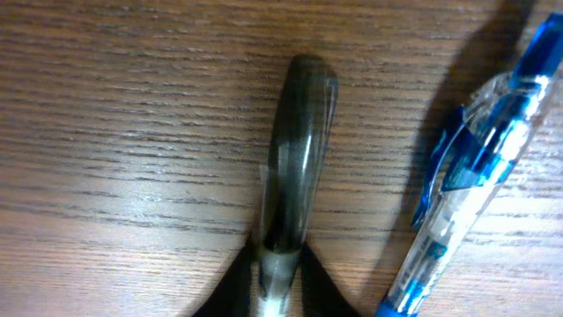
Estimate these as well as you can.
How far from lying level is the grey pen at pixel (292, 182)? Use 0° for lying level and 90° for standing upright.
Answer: 8°
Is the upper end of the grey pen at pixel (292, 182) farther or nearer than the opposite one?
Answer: Nearer
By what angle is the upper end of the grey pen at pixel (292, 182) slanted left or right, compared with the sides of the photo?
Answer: Right by 11°
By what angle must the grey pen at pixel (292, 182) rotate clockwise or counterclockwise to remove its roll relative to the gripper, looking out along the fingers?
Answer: Turn it counterclockwise by 8°
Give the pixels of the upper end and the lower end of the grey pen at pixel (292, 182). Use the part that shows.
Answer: (316, 56) and (265, 316)
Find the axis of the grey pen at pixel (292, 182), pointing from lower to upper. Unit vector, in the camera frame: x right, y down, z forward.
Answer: x=0.16, y=-0.90, z=-0.40
